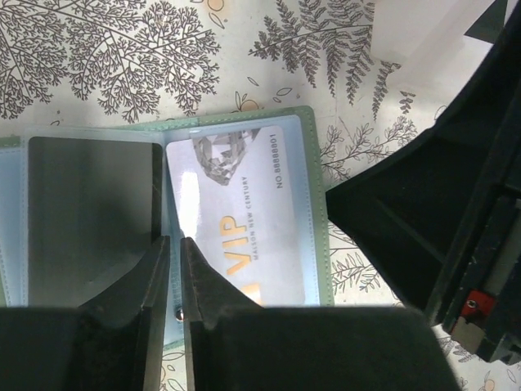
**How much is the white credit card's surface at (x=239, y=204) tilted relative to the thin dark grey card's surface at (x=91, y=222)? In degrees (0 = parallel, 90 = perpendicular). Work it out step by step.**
Normal (right, down, forward): (0.53, 0.03, -0.85)
Other normal: (0.52, 0.05, -0.85)
Result: 1°

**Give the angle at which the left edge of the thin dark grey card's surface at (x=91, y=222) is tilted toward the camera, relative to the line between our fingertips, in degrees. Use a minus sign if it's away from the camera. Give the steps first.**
Normal (right, down, forward): (0.52, 0.05, -0.85)
Line between the fingertips: (0.98, 0.00, 0.22)
Result: 18

